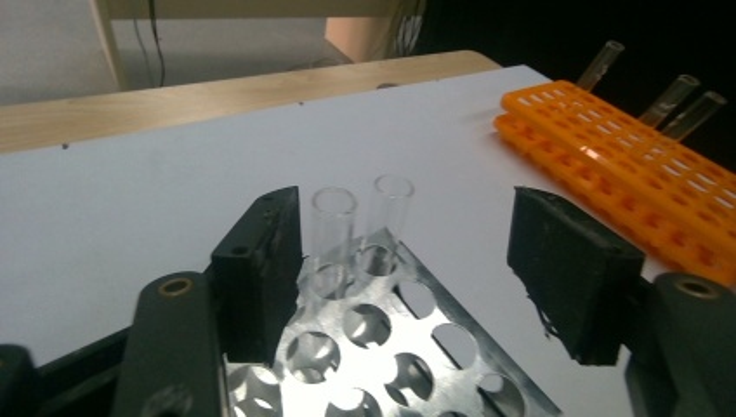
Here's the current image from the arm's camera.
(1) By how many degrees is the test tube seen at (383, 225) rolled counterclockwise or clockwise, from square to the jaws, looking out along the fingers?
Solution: 8° clockwise.
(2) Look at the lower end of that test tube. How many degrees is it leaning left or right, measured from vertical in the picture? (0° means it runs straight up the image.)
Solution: 11° left.
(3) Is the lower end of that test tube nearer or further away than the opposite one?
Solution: Further away.
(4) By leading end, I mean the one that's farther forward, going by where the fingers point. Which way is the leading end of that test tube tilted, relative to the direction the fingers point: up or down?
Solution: Down.
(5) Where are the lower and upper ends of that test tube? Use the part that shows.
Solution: (373, 275) and (393, 175)
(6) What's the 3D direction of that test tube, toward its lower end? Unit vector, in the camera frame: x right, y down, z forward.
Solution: x=-0.12, y=0.76, z=0.64
